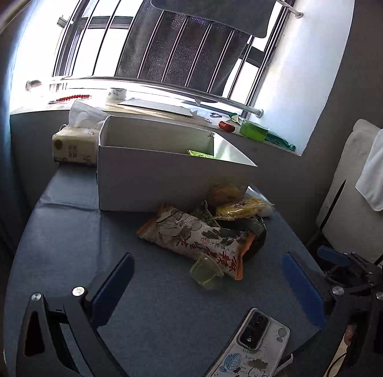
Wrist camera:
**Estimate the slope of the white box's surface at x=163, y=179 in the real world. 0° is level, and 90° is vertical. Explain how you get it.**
Normal (right, down, forward): [0.27, 0.57, -0.78]
Up: [0.26, -0.82, -0.51]
Result: 90 deg

